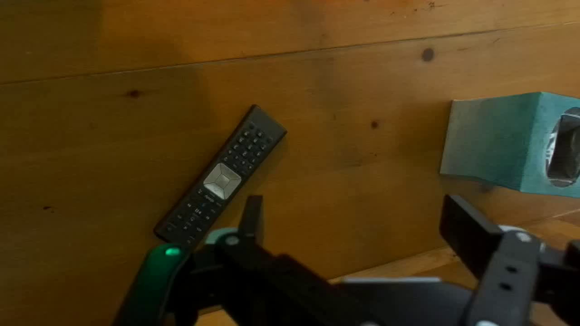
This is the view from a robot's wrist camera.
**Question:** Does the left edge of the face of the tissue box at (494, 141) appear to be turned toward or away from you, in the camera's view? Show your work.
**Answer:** Normal (right, down, forward): x=-0.96, y=-0.09, z=-0.25
Result: away

